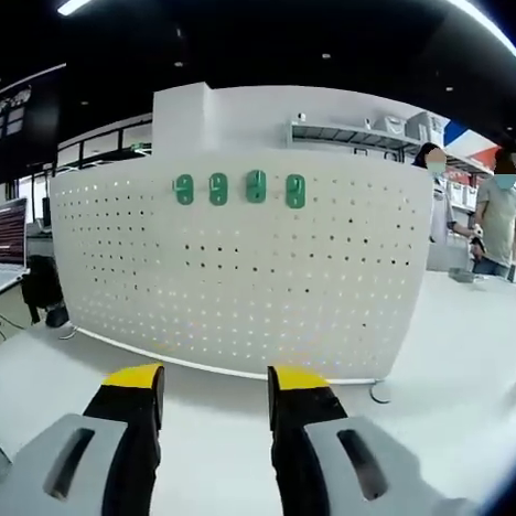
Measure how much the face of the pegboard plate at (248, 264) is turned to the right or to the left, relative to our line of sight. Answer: 9 degrees left
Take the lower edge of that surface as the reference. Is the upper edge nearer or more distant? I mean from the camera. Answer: Nearer
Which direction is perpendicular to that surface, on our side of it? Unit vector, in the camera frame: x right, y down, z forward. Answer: (-0.11, 0.25, -0.96)
